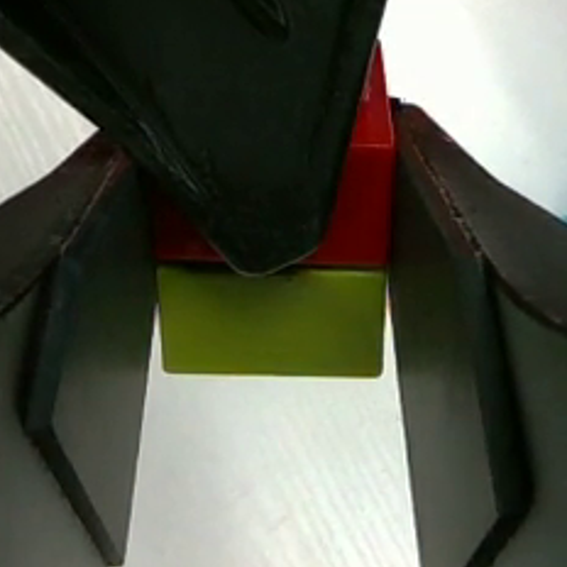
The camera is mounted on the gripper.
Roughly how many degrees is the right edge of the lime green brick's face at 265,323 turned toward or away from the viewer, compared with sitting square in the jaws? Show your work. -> Normal (right, down, forward): x=-0.06, y=0.65, z=-0.76
Line between the fingertips: x=1.00, y=0.00, z=-0.01
Result: Toward by 3 degrees.
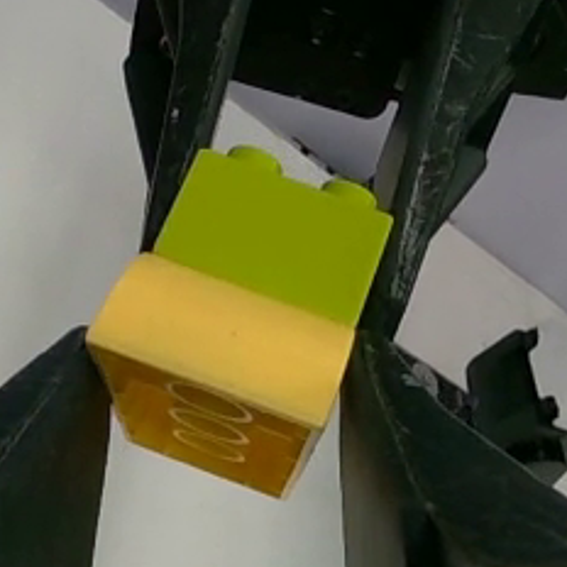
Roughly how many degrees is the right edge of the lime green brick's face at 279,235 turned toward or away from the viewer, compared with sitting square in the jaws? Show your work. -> Normal (right, down, forward): x=0.07, y=-0.37, z=-0.93
Line between the fingertips: x=1.00, y=0.00, z=0.03
Result: Away by 3 degrees.
